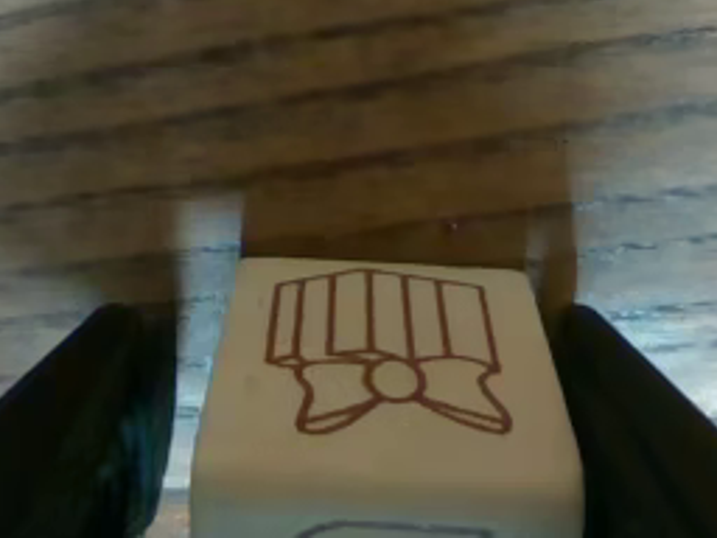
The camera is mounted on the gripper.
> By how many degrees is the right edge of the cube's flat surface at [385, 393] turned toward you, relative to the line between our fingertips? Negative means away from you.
-1
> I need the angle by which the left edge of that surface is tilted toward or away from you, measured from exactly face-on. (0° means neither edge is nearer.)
Toward by 6°.
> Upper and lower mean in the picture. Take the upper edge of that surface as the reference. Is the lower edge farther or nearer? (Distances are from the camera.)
Nearer.
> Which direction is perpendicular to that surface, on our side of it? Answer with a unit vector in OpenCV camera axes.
x=0.05, y=-0.82, z=-0.56
